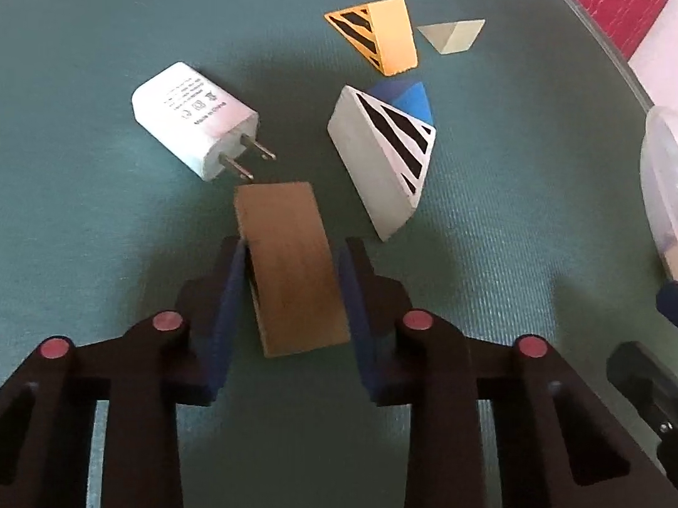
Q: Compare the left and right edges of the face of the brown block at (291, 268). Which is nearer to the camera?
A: left
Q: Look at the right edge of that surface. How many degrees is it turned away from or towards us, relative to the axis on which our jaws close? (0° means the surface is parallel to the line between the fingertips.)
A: 10 deg away
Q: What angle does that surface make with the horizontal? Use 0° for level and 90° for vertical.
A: 2 deg
